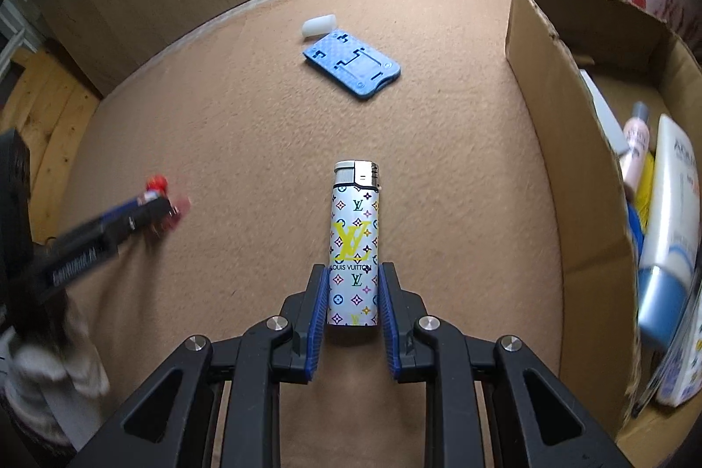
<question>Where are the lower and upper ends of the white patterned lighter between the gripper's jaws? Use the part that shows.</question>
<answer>(352,326) and (356,160)</answer>
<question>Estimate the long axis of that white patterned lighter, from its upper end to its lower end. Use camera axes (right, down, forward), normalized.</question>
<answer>x=-0.03, y=0.97, z=-0.24</answer>
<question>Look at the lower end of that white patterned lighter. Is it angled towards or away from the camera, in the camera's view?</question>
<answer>Towards.</answer>
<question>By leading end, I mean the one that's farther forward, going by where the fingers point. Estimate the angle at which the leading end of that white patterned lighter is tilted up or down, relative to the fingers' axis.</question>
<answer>54° up.</answer>
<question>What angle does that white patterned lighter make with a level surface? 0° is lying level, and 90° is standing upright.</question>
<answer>2°.</answer>
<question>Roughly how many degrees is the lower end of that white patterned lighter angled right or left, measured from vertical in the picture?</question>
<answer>1° left.</answer>
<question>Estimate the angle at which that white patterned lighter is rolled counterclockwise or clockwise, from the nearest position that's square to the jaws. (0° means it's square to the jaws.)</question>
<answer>2° clockwise.</answer>
